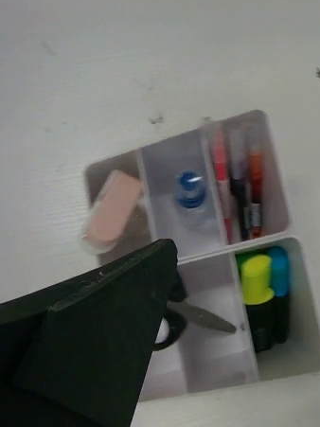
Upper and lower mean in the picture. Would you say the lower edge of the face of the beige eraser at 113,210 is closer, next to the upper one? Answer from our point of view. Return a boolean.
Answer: true
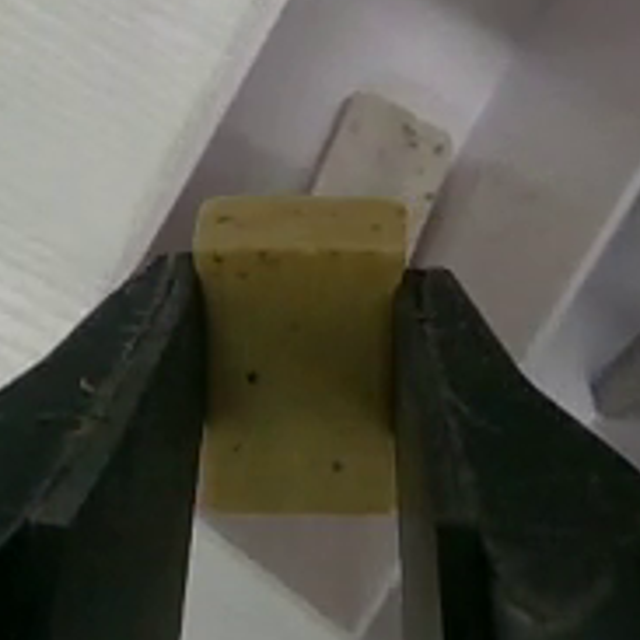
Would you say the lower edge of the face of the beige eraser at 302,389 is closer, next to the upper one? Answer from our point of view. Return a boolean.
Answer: false
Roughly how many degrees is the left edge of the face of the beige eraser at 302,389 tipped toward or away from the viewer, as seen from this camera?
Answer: away by 4 degrees
